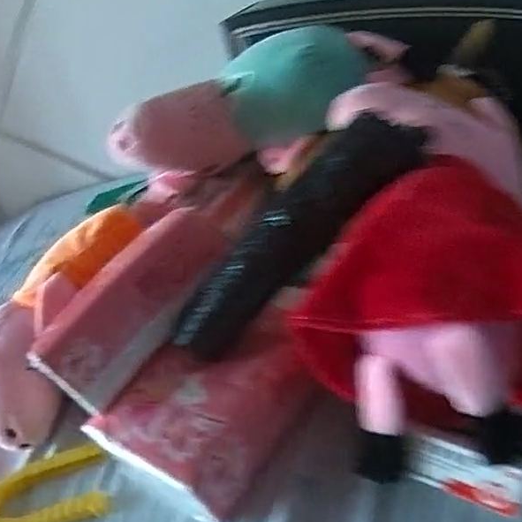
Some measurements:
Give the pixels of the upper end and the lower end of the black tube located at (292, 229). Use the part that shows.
(405, 114) and (188, 354)

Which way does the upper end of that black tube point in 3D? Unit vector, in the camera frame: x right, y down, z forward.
x=0.63, y=-0.76, z=-0.19

